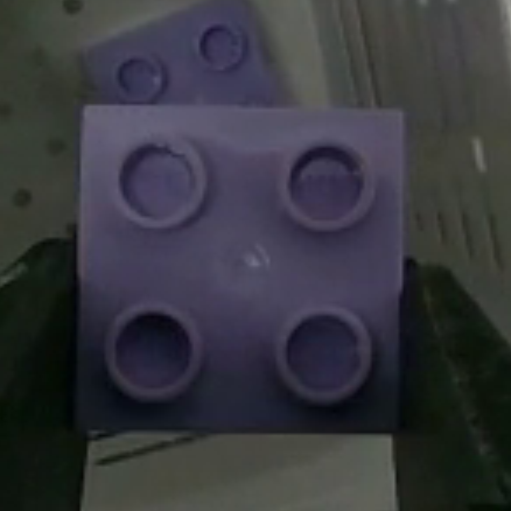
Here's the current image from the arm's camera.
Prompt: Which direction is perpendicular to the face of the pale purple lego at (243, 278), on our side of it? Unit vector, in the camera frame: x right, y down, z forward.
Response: x=0.00, y=0.00, z=-1.00

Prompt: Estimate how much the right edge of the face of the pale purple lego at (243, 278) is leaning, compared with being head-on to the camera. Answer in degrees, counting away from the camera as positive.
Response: 0

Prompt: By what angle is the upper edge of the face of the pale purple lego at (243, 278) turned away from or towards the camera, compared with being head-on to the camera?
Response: towards by 1°

